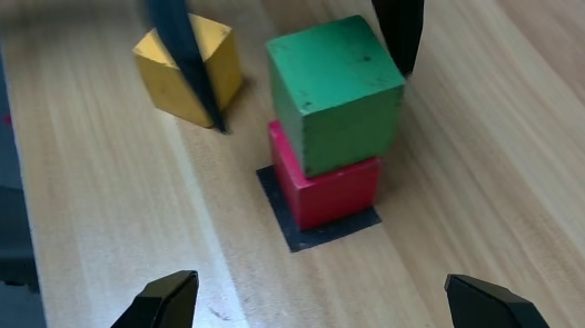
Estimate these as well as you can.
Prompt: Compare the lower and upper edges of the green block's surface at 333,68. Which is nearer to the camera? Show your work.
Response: Normal (right, down, forward): (-0.07, -0.62, -0.78)
Result: The lower edge

